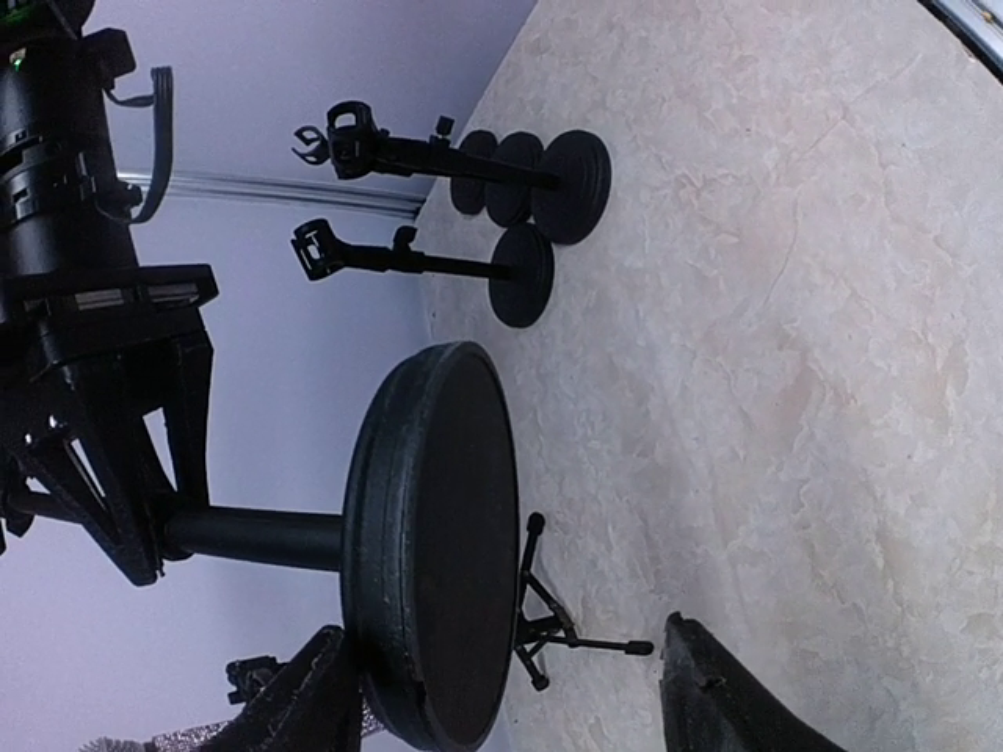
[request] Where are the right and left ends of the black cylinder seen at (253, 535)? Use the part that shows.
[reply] (341, 541) and (165, 527)
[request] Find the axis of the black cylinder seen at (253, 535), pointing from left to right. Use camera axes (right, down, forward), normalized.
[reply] (0.93, -0.12, -0.34)
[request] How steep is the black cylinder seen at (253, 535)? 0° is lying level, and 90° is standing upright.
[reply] 40°
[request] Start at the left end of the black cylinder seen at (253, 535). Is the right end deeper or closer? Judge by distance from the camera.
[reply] closer
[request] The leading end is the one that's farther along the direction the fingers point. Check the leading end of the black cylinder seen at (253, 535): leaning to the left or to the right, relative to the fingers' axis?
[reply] left
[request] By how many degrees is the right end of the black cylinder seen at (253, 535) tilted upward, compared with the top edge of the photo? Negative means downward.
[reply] -5
